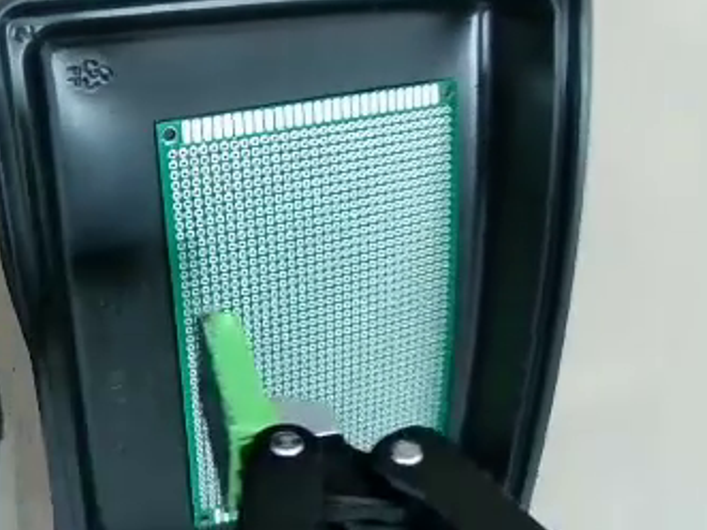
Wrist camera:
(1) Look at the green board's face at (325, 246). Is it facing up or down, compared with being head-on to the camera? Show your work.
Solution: Normal (right, down, forward): x=0.43, y=0.37, z=-0.82
Result: Down
